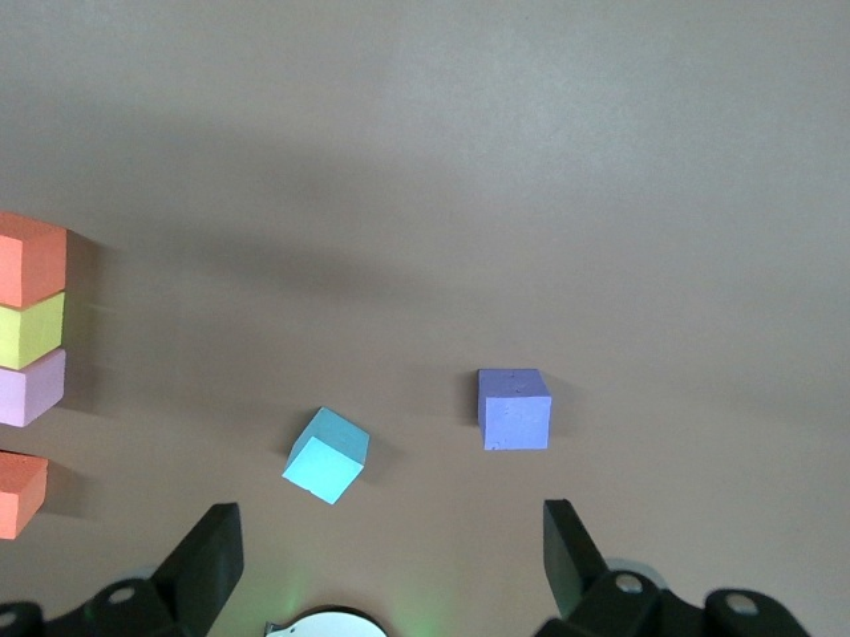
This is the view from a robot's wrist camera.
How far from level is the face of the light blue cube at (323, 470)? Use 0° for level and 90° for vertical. 2°
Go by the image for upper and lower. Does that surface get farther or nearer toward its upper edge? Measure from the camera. nearer
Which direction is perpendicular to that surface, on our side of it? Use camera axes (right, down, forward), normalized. [0.03, 0.32, -0.95]
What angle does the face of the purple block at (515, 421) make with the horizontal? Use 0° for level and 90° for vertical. 1°
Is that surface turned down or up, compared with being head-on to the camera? down
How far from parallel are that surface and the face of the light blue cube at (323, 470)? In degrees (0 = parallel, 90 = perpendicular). 1°
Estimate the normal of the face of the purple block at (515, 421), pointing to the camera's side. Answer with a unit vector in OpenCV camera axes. [0.00, 0.32, -0.95]
